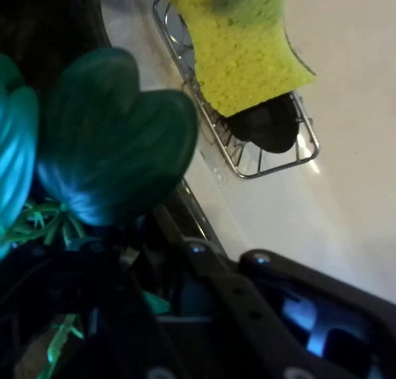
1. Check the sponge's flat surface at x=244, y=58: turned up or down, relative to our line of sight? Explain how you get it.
Normal (right, down, forward): (-0.21, 0.52, -0.83)
Result: Down
